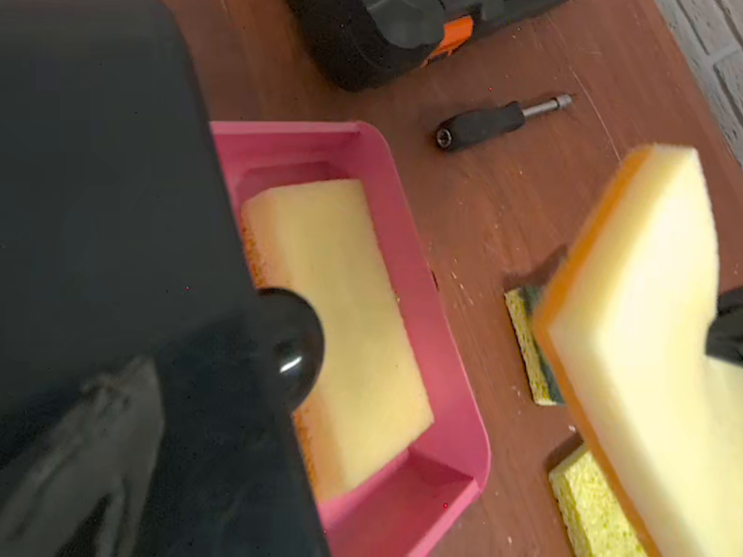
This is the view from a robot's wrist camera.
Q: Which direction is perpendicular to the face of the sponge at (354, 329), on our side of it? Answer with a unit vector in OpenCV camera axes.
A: x=0.73, y=-0.27, z=-0.63
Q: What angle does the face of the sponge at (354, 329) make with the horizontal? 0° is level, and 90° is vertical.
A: 16°
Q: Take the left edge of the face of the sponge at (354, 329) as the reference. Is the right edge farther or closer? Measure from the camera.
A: Farther
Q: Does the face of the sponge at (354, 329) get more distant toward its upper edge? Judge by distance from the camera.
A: Yes
